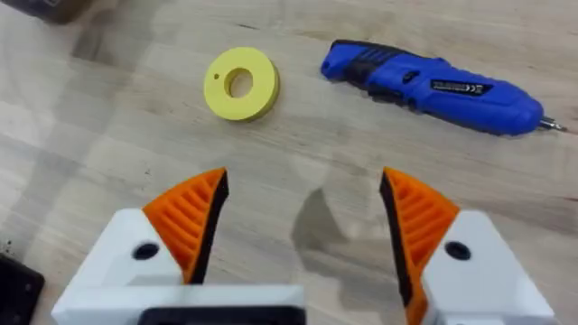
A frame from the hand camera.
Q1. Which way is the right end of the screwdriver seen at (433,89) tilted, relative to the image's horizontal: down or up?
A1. down

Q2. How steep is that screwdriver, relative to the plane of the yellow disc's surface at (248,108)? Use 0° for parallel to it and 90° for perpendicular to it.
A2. 2°

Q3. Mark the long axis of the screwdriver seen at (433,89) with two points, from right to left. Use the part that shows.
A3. (565,131) and (325,54)

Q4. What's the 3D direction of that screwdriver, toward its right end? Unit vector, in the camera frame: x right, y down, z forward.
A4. [0.86, 0.39, -0.32]

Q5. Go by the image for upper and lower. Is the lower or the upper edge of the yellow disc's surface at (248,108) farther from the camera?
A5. the upper edge

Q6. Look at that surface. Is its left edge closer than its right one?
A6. no

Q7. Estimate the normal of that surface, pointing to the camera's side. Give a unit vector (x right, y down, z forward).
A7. [-0.26, -0.12, -0.96]

